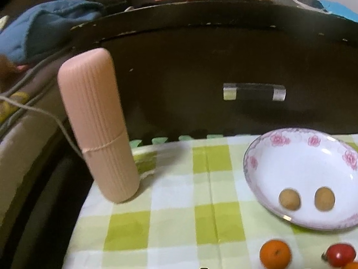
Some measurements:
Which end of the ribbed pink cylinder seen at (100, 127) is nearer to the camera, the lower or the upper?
upper
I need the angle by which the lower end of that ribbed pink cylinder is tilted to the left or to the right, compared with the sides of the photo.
right by 18°
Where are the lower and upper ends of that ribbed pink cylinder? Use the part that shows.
(128, 199) and (81, 53)
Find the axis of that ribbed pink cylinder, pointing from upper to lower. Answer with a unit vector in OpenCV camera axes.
(0.13, 0.84, 0.53)
